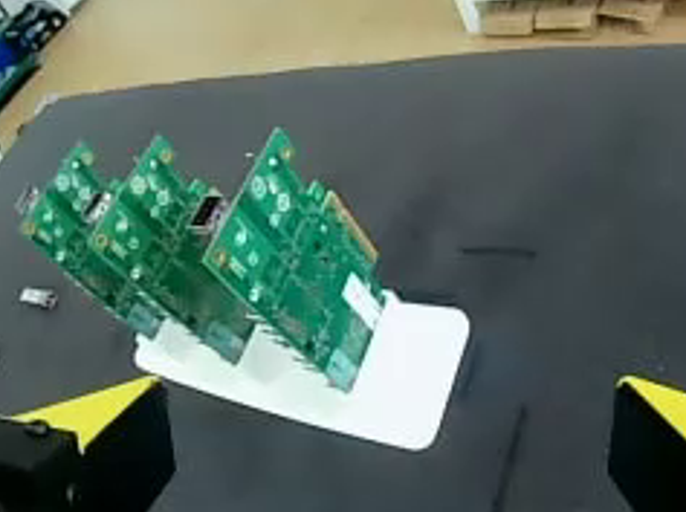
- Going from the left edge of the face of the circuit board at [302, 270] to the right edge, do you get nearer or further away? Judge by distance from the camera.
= Further away
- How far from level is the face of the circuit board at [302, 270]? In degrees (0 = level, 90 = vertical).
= 89 degrees
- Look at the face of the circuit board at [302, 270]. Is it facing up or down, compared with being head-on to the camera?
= Down
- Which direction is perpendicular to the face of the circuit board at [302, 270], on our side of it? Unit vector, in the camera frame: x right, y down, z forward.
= x=0.82, y=0.10, z=-0.56
